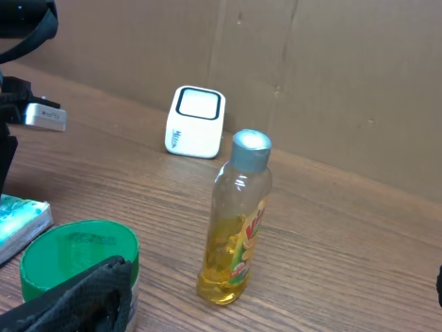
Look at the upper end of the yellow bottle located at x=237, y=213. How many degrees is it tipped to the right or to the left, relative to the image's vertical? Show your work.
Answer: Ends: upper x=254, y=130; lower x=218, y=304
Result: 12 degrees to the right
